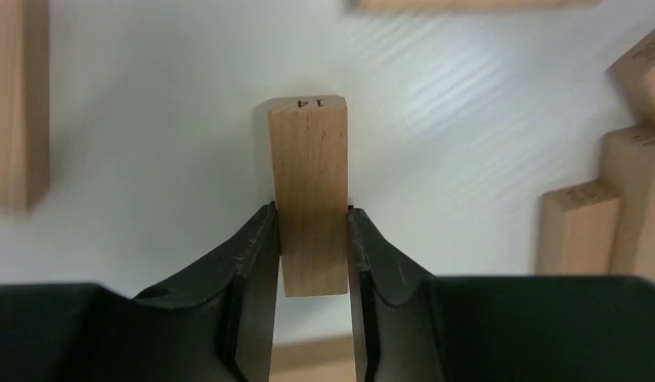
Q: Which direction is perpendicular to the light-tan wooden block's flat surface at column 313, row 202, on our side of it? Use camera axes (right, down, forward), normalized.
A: (0.07, 0.50, -0.86)
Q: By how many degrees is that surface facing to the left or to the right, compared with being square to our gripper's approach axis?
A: 5 deg right
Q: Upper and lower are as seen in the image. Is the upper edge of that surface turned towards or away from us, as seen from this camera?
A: towards
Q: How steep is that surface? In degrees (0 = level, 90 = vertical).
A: 4 deg
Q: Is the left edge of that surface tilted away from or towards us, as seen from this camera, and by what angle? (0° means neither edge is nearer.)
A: 3 deg towards
